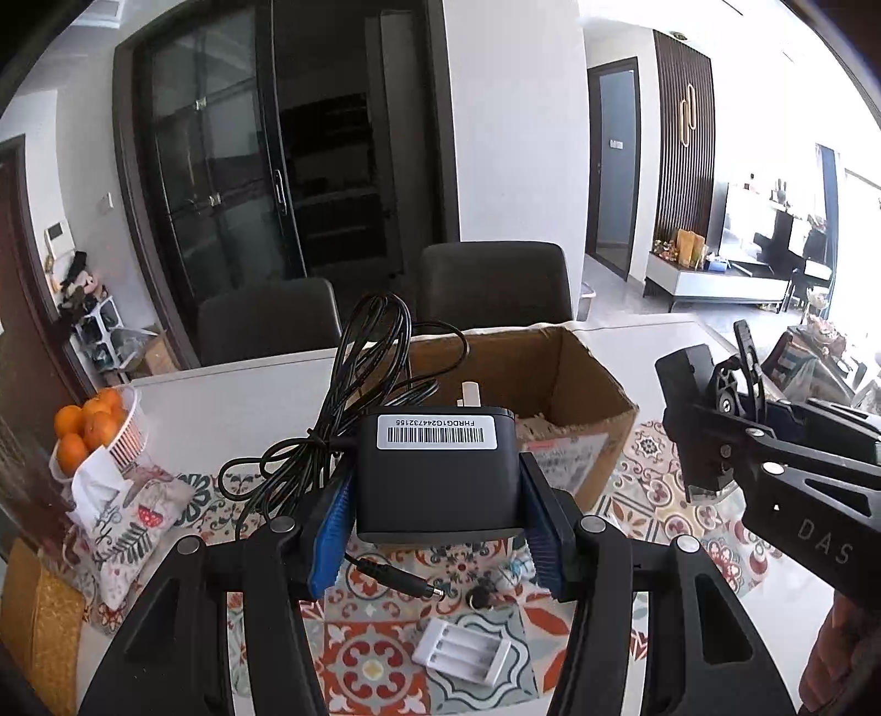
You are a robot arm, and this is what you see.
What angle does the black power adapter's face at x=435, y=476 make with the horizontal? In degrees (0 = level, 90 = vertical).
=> 23 deg.
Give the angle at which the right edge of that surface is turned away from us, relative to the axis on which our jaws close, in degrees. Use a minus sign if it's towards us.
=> 5
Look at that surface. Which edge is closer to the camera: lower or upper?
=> The lower edge.
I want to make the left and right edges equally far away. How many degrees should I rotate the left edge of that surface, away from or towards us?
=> Turn it 6 deg away from us.
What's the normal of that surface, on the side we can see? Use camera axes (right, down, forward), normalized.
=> [0.11, -0.56, -0.82]
